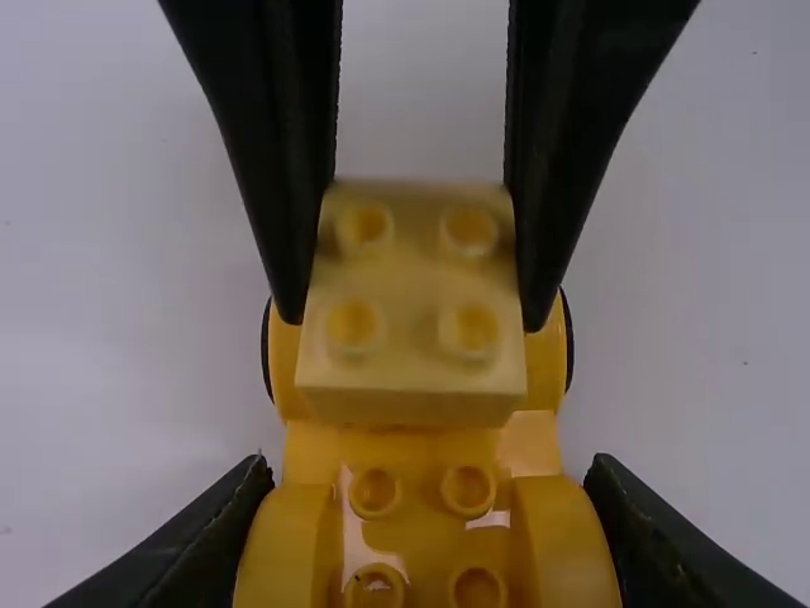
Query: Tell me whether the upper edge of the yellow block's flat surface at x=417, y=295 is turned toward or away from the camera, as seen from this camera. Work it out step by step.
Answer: Normal (right, down, forward): (-0.01, -0.35, -0.94)
Result: away
